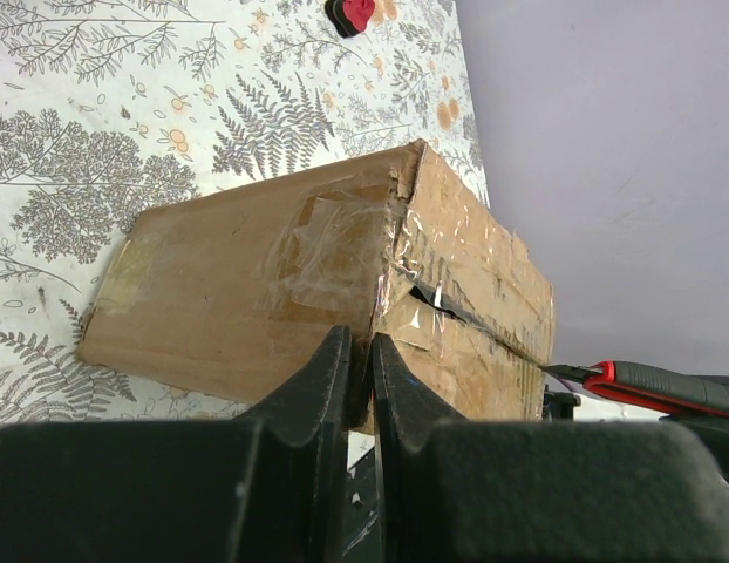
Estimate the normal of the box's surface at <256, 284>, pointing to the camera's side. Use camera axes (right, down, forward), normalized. x=-0.59, y=-0.39, z=-0.70
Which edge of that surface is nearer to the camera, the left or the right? The right edge
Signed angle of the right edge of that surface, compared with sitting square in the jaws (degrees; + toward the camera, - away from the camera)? 36
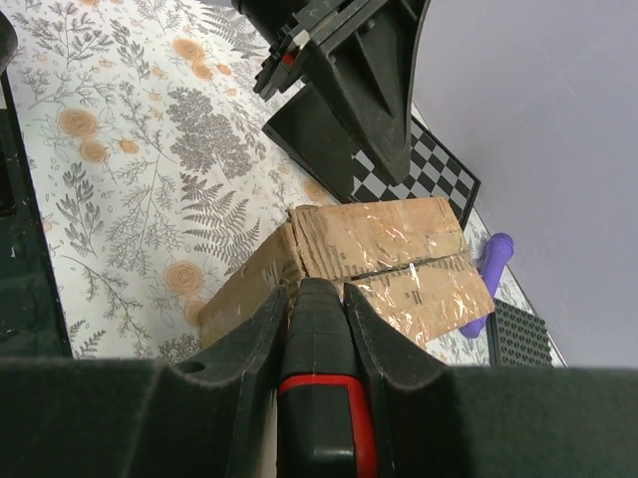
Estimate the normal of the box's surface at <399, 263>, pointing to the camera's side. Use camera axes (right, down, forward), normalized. x=0.50, y=-0.38, z=-0.78
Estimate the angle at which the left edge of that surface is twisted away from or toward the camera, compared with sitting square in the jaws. 30° toward the camera
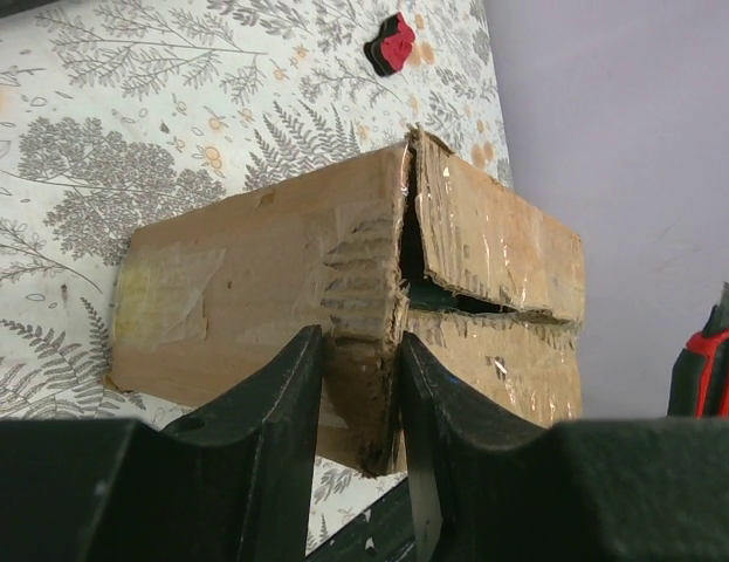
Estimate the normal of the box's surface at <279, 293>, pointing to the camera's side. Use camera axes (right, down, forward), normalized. x=-0.67, y=-0.17, z=-0.72
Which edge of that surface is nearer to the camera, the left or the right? The right edge
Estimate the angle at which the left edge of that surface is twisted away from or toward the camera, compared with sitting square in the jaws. 42° away from the camera
